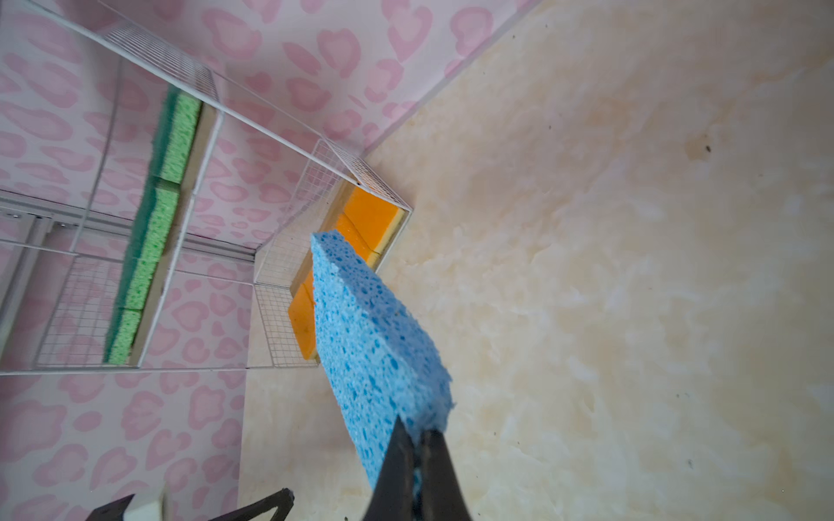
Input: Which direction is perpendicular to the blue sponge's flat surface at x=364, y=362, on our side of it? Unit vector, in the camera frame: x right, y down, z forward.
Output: [-0.81, 0.05, -0.59]
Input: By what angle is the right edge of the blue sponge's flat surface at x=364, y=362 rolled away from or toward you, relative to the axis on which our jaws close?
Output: 55° toward me
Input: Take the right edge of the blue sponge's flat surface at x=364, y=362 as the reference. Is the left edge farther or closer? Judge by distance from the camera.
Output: farther
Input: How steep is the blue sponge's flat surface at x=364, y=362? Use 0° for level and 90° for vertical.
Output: 19°
